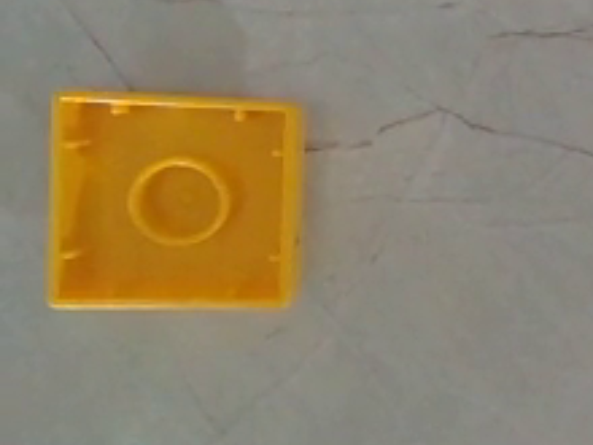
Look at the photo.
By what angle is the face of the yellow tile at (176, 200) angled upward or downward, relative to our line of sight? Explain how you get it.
Normal (right, down, forward): [-0.17, 0.12, -0.98]
Result: down by 6°
